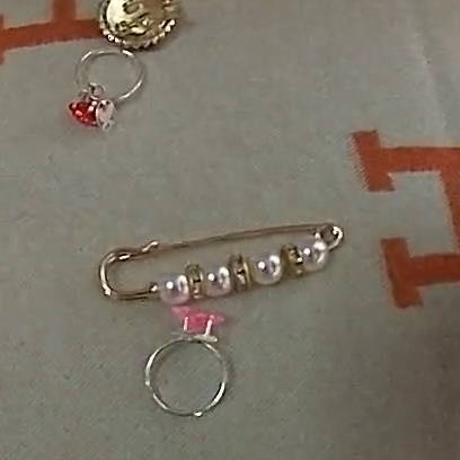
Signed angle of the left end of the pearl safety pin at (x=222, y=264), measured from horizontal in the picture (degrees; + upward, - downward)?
-9
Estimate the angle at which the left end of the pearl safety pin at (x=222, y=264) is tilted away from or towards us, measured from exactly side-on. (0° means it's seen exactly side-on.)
Towards us by 4 degrees
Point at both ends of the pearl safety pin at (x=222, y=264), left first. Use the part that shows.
(x=99, y=284) and (x=346, y=246)
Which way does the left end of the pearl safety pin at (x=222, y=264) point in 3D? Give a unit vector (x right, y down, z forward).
[-0.99, 0.15, -0.08]
